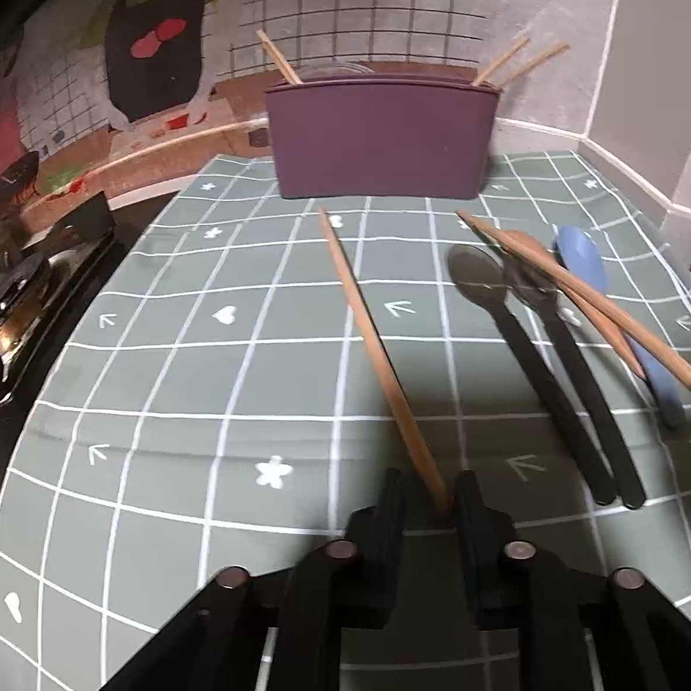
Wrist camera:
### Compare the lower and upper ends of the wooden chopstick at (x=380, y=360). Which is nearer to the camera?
lower

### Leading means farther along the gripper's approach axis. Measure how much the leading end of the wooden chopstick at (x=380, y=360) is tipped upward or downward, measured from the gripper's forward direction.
up by 39°

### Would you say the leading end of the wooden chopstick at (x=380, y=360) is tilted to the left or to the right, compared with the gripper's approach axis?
left

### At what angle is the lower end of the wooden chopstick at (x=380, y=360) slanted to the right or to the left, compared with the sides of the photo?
right by 22°

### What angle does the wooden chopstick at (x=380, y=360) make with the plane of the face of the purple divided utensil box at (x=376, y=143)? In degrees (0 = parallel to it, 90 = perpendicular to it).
70°

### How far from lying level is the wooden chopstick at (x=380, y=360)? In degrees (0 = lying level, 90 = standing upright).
0°

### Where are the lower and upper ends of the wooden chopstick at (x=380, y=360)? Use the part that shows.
(x=445, y=512) and (x=320, y=206)

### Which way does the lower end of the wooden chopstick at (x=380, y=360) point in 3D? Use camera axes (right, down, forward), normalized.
x=0.23, y=0.69, z=-0.69

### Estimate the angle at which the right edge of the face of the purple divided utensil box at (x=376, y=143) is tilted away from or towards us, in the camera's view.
towards by 4°

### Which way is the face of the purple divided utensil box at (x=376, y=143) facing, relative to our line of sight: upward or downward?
down

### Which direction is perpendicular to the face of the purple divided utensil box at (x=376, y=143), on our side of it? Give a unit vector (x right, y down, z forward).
x=-0.10, y=0.75, z=-0.65

